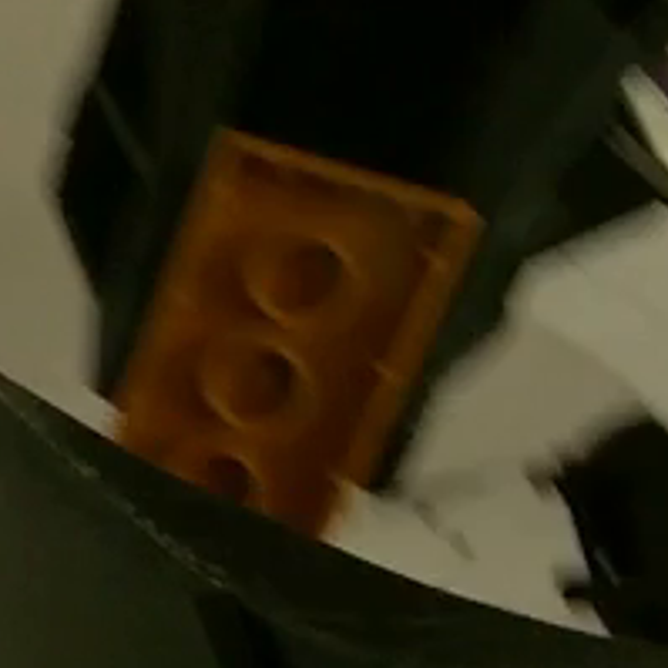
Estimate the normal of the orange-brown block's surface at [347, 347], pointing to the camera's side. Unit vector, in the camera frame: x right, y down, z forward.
[0.08, 0.15, -0.99]

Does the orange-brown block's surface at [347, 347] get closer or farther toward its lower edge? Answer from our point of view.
farther

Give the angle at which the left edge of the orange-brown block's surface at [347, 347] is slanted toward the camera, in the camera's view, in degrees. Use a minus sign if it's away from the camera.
5

